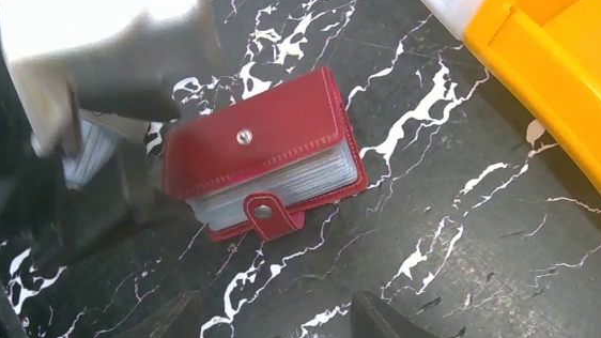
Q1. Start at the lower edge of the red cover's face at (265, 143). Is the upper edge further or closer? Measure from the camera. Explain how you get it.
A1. Normal (right, down, forward): [-0.30, -0.53, -0.79]
Result: Further.

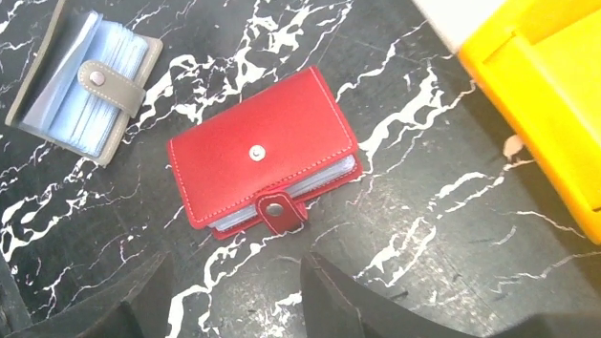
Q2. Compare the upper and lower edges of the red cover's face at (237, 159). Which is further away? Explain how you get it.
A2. Normal (right, down, forward): [-0.20, -0.33, -0.93]
Result: Upper.

